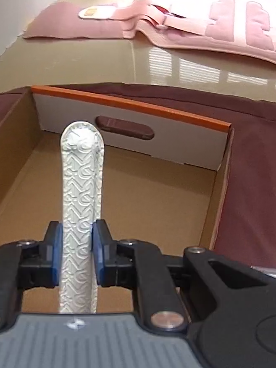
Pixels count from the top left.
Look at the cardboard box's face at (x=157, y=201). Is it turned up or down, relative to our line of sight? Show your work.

Normal (right, down, forward): x=-0.02, y=-0.51, z=-0.86
Result: up

